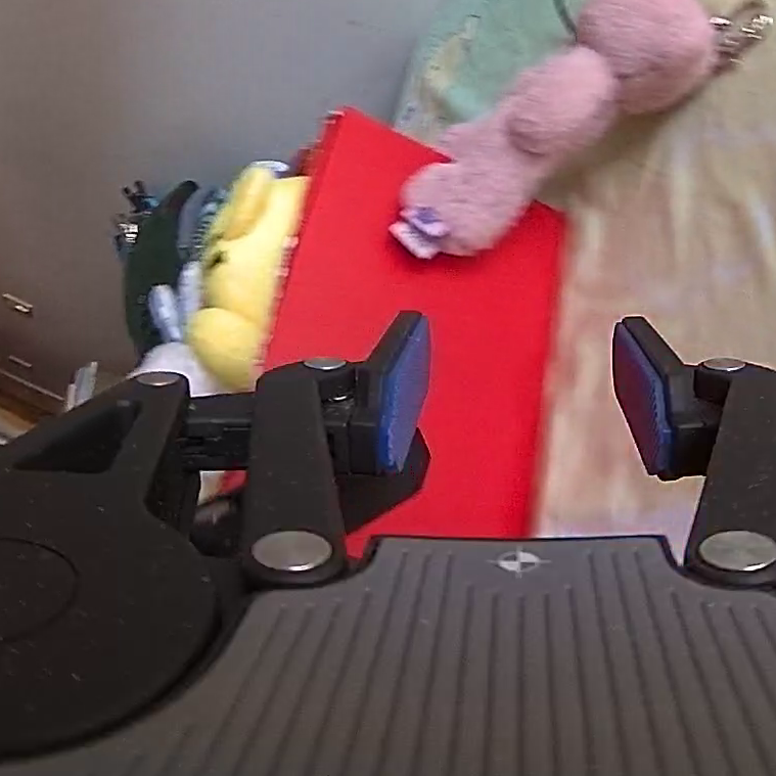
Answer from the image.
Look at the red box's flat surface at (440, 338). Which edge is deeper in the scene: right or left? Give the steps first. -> Normal (right, down, forward): x=0.42, y=-0.18, z=-0.89
Result: Right.
